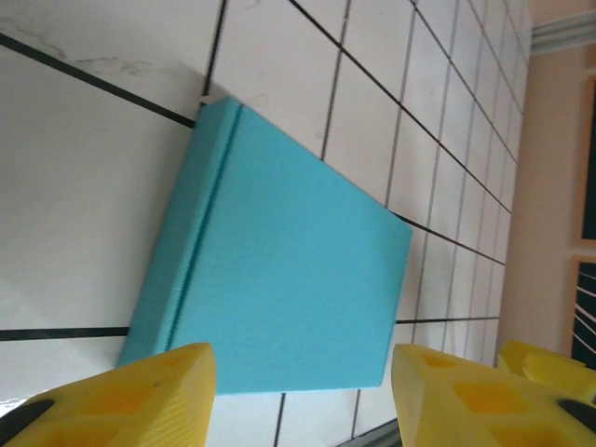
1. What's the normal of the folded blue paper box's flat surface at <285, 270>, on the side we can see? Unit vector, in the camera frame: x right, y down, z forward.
(0.75, 0.05, -0.66)
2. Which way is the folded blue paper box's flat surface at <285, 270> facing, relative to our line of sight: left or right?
right
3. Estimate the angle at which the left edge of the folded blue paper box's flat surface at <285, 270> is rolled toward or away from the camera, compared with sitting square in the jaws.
48 degrees toward
